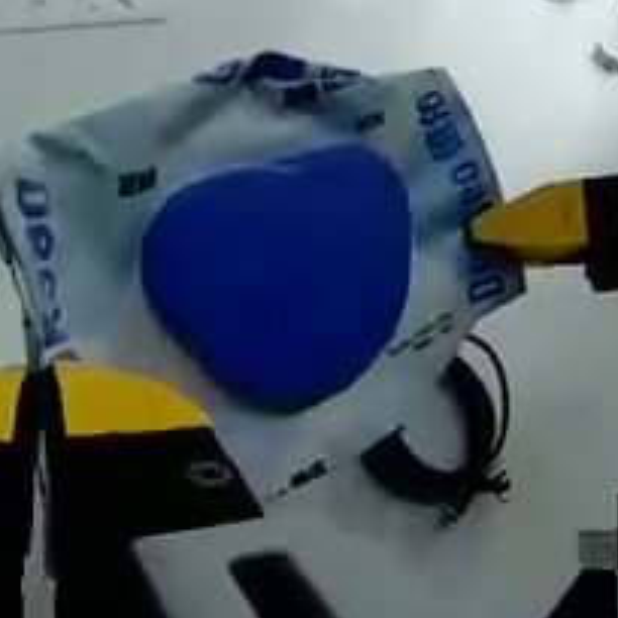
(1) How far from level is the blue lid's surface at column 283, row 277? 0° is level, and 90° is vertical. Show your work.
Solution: Normal (right, down, forward): x=0.57, y=-0.03, z=-0.82
Up: x=0.46, y=-0.51, z=-0.73
Result: 29°
